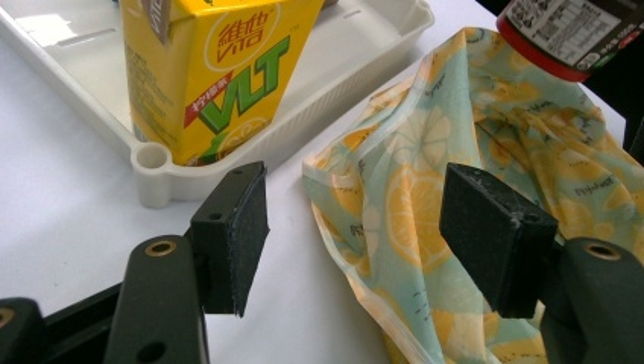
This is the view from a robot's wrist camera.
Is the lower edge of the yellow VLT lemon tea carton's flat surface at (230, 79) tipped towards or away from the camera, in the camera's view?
Away
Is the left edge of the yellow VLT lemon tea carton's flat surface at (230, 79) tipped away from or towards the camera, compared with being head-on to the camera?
Towards
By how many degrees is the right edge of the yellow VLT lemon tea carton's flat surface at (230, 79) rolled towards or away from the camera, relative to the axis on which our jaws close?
Away by 43°
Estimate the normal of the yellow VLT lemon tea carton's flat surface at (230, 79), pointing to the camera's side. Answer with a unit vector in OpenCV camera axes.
(0.69, 0.72, -0.12)
